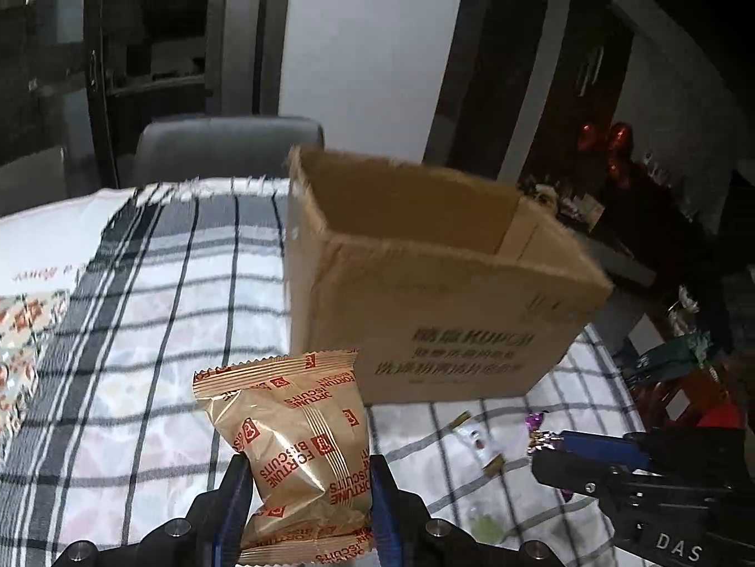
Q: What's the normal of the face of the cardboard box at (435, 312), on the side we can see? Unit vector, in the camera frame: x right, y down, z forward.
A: x=0.22, y=0.64, z=-0.73
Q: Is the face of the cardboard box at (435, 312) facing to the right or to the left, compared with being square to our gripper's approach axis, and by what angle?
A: Right by 6°.
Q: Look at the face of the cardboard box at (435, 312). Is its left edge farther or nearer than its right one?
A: Nearer.
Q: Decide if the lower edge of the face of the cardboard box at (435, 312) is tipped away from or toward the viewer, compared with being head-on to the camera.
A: Away.
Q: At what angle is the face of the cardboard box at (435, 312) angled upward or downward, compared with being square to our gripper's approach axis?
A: Down by 40°.
